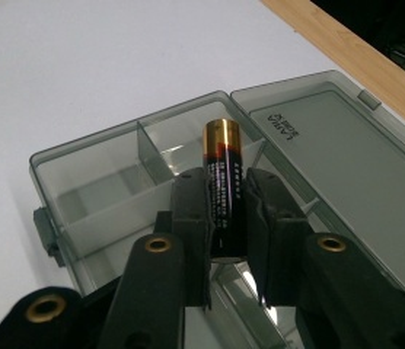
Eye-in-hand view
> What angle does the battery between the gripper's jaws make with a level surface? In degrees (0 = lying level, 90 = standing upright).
18°
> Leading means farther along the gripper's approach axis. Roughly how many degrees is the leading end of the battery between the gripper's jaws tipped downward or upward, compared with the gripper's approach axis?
up by 57°
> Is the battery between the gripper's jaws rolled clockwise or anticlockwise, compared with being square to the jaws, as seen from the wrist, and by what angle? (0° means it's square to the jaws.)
anticlockwise by 4°
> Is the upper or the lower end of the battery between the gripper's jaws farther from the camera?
upper
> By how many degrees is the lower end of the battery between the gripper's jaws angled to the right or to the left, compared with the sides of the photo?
right by 5°
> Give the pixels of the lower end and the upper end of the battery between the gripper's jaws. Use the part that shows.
(231, 262) and (220, 119)
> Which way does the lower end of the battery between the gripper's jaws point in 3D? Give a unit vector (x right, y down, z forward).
[0.06, 0.96, -0.26]
